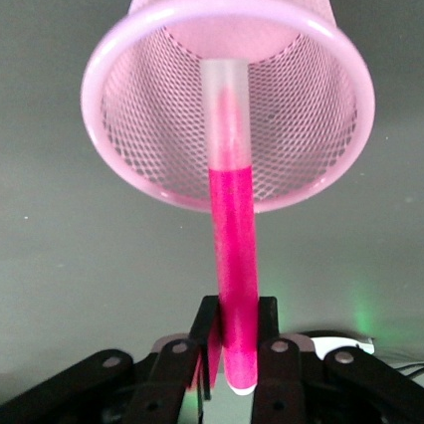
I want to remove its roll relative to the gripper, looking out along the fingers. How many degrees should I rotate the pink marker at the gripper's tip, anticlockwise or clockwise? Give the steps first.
Ends: lower (244, 393); upper (223, 59)
Axis, upper to lower (right, down, forward): [0.08, 0.94, 0.32]
Fingers: [0.14, -0.14, 0.98]
Result: turn it 1° clockwise
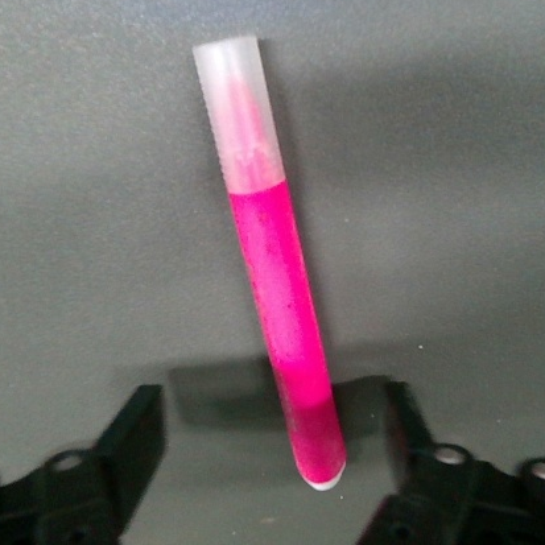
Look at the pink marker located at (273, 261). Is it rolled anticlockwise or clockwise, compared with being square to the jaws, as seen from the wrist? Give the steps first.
Ends: lower (326, 489); upper (223, 40)
Axis, upper to lower (right, down, forward): [0.21, 0.92, 0.34]
Fingers: [0.07, -0.16, 0.98]
Result: anticlockwise
